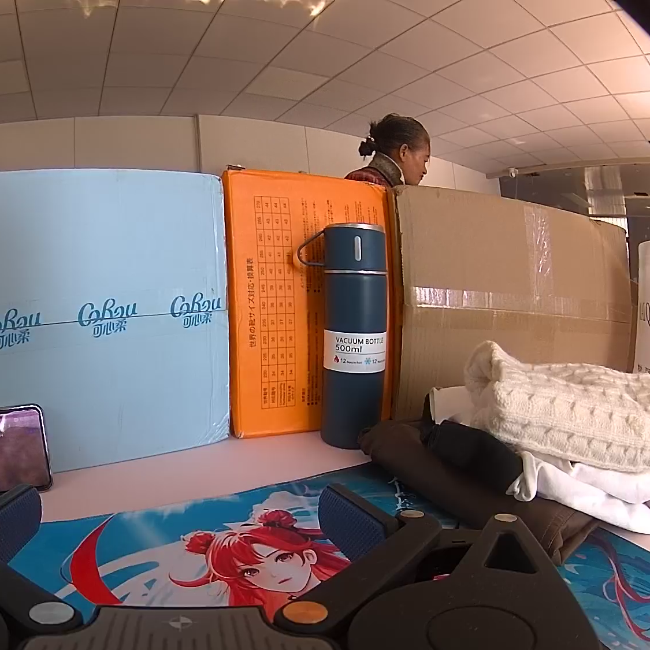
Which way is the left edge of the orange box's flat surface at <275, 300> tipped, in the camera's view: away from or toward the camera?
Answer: Toward.
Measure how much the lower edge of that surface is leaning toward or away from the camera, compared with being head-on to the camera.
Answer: 0 degrees.
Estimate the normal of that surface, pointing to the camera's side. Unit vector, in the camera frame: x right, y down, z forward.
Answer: (0.46, 0.05, -0.89)
